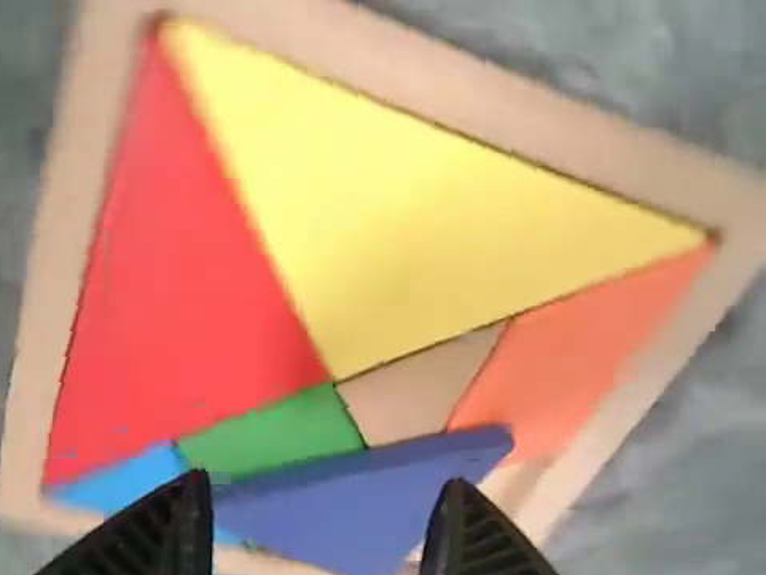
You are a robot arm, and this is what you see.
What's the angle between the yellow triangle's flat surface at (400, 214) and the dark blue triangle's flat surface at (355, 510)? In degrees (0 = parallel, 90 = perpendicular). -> 4°
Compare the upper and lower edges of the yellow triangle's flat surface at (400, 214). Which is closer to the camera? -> The upper edge
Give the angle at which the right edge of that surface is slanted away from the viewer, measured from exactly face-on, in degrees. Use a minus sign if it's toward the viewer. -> 9
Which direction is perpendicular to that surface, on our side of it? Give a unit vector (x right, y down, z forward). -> (0.12, 0.46, -0.88)
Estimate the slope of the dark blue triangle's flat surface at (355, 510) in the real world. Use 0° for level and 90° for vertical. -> 5°
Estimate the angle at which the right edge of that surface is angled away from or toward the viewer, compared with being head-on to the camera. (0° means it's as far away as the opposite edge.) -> Away from the viewer by 8°
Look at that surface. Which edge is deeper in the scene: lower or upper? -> The lower edge
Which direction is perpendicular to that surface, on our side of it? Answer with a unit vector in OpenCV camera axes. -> (0.14, 0.52, -0.84)
